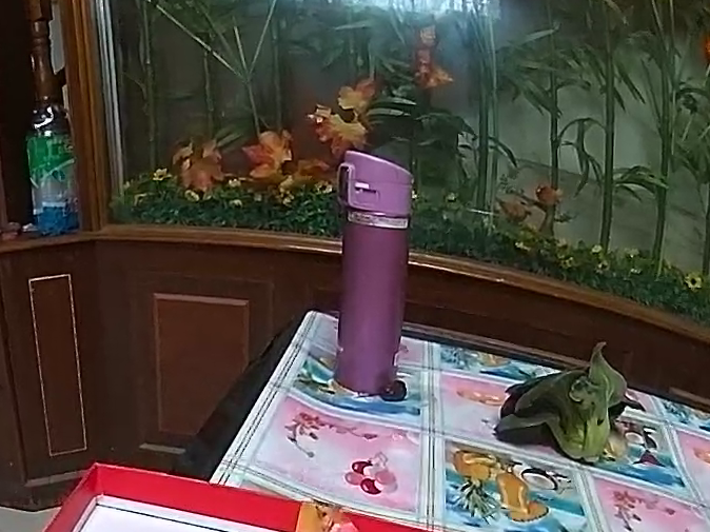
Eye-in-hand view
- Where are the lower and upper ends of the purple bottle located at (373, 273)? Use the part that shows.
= (364, 394) and (376, 152)
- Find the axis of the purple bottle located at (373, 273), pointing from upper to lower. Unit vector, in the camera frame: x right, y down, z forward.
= x=-0.07, y=0.97, z=0.21
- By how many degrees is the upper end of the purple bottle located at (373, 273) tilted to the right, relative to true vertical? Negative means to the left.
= -6
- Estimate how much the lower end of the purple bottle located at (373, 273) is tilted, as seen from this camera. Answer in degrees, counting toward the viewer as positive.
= -13
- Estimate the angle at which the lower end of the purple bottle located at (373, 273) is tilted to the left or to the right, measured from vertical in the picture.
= Left by 3 degrees.
